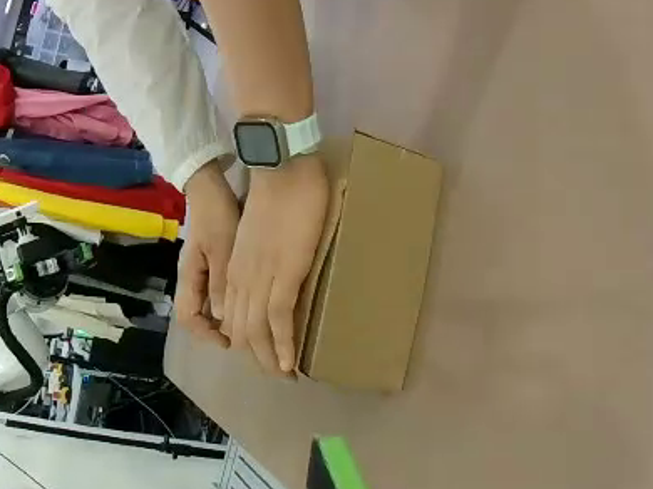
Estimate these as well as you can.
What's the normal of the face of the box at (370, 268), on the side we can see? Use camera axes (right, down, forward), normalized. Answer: x=0.48, y=0.03, z=-0.88
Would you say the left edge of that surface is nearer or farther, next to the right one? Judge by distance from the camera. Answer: Nearer
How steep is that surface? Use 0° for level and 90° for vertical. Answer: 90°
